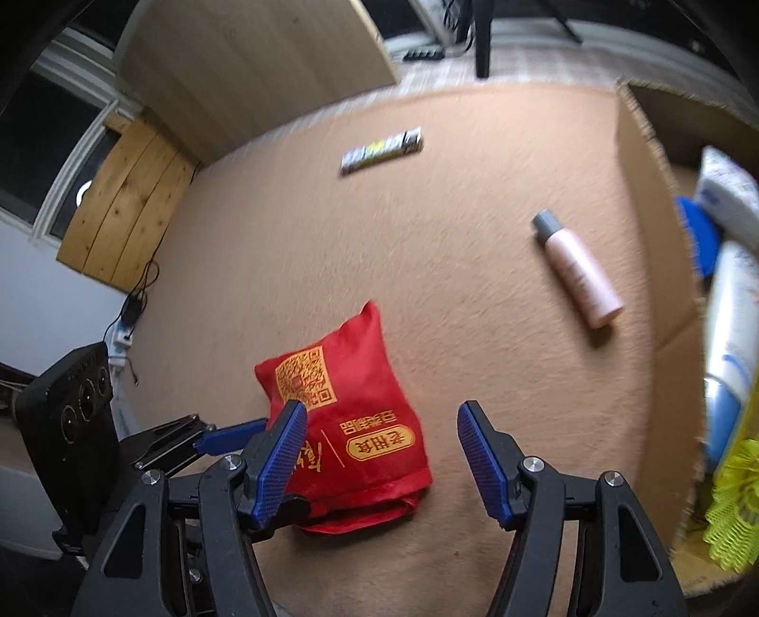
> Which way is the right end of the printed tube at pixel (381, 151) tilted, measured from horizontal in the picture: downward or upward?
up
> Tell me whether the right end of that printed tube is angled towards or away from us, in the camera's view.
towards
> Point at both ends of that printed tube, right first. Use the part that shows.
(424, 137) and (338, 167)
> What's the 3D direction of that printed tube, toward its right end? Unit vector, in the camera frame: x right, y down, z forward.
[0.88, -0.12, -0.46]
